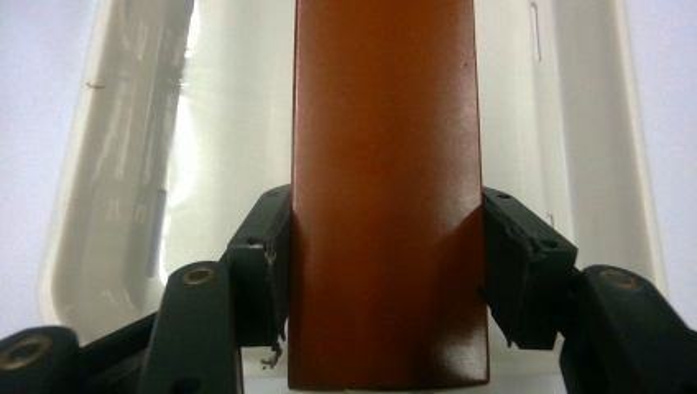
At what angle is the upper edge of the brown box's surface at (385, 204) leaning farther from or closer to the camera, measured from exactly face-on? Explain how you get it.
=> Normal (right, down, forward): x=0.02, y=-0.12, z=-0.99
Result: 6° farther from the camera.
